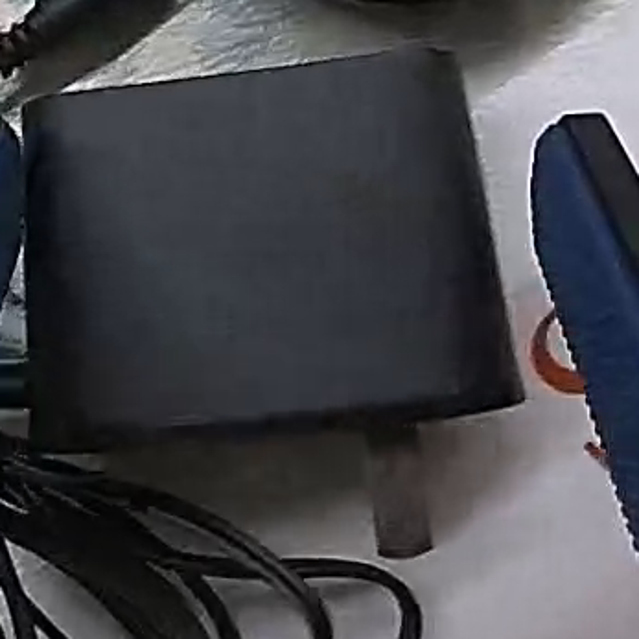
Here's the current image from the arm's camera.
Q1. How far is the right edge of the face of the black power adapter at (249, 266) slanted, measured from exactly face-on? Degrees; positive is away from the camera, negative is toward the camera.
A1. -7

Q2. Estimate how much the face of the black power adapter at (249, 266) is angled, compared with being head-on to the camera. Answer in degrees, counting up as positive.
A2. 9

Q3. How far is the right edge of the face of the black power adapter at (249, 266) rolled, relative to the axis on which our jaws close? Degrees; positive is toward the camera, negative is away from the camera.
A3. 7

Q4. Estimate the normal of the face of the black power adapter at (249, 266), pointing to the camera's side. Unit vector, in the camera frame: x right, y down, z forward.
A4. [-0.06, -0.11, -0.99]

